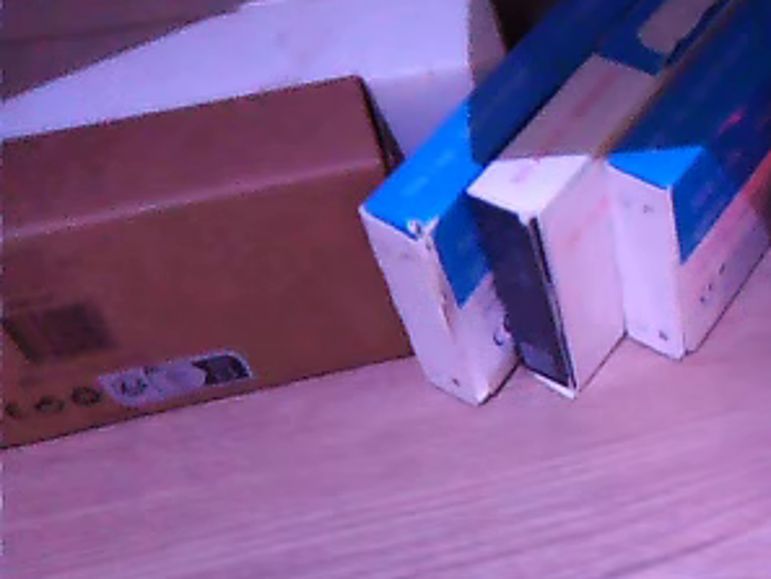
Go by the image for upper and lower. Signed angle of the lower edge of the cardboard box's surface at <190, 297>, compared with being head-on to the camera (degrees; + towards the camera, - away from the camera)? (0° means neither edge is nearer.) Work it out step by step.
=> Normal (right, down, forward): [0.10, 0.65, -0.75]
Result: -41
